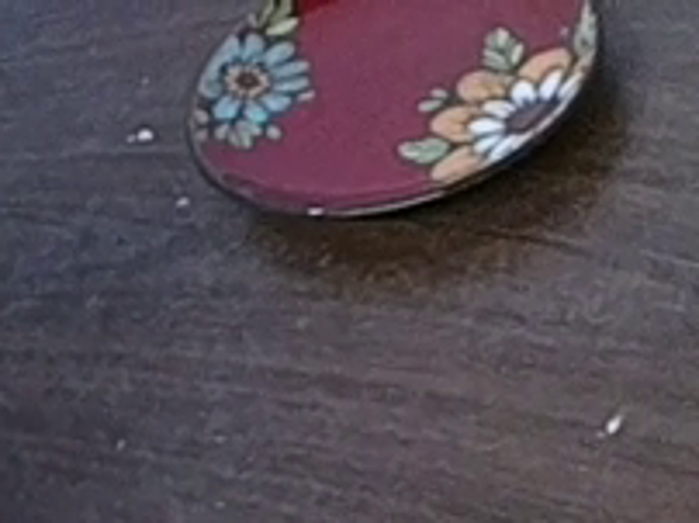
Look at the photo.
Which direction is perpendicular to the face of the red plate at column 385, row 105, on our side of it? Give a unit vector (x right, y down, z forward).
[-0.35, -0.66, -0.66]
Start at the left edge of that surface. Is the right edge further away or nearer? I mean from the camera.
Nearer.
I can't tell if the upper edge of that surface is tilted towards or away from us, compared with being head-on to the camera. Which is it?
Away.
